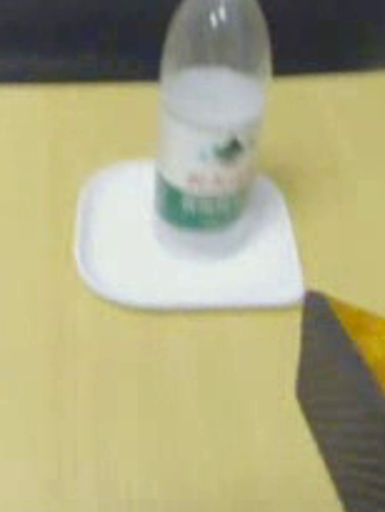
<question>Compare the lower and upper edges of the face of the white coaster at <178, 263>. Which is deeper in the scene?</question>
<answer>Upper.</answer>
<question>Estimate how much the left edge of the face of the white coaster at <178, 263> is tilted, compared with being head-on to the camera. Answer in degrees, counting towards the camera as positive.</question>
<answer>3</answer>
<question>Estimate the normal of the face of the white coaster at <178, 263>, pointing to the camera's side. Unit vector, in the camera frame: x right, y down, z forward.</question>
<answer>x=0.05, y=-0.61, z=-0.79</answer>
